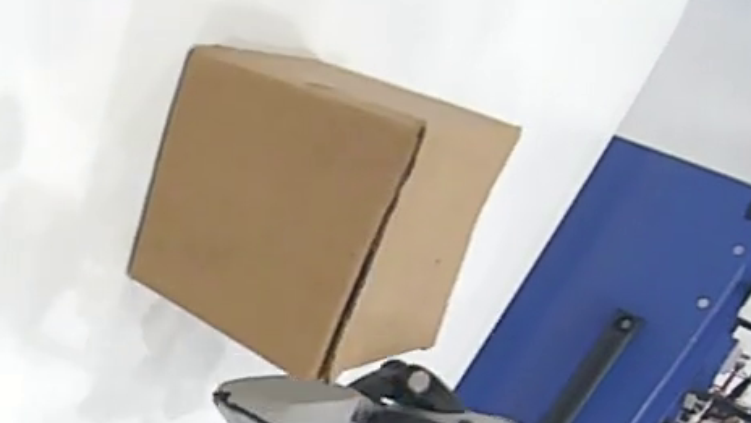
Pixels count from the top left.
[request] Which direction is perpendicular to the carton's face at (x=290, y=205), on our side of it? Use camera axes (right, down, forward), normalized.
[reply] (-0.37, 0.09, -0.92)
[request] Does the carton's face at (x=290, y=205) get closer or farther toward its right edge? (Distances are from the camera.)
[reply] closer
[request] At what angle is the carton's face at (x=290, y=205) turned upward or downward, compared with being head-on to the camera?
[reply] down by 5°
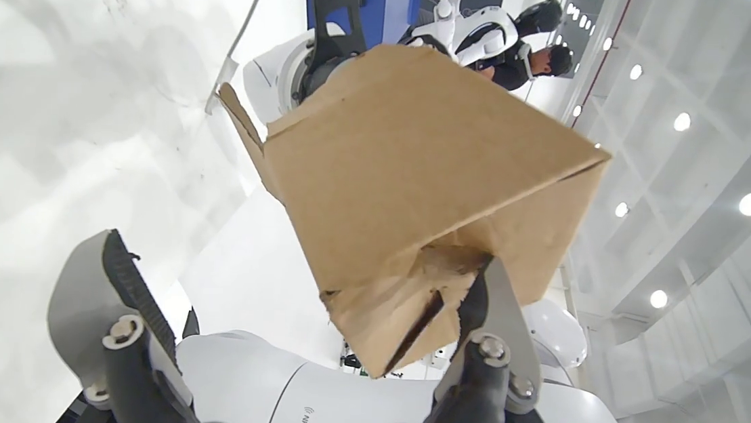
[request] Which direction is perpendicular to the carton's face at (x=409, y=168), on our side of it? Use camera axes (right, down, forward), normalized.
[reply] (-0.22, -0.59, -0.78)
